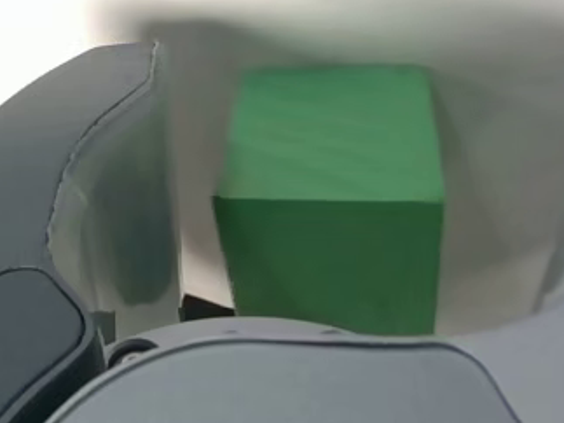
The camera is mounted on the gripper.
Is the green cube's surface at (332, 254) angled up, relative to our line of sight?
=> no
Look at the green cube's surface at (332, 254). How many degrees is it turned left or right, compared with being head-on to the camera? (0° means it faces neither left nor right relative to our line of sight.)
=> left by 1°
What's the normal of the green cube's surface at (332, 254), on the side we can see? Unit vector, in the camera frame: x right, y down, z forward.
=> x=-0.07, y=0.67, z=-0.74
